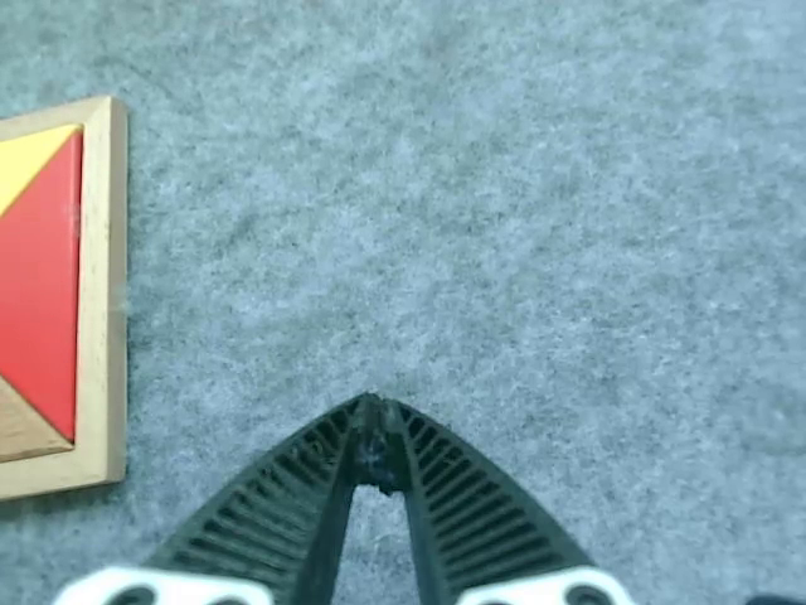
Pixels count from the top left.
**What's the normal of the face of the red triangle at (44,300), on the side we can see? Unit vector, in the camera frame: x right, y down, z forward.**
(-0.16, -0.27, -0.95)

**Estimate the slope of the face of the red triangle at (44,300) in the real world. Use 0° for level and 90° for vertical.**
1°

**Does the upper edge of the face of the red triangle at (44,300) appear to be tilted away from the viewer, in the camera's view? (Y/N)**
Y

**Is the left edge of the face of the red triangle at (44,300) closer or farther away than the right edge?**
farther away

